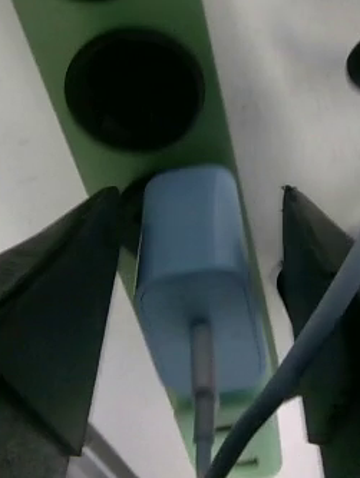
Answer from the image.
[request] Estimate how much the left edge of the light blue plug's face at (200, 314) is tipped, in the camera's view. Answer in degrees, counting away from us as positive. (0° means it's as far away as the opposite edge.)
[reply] -8
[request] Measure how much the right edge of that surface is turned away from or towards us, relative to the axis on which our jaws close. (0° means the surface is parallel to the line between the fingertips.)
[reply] away by 8°
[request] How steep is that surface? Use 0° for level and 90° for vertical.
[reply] 5°
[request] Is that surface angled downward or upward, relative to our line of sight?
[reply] down
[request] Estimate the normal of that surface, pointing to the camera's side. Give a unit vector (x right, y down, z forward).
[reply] x=0.07, y=0.59, z=-0.80
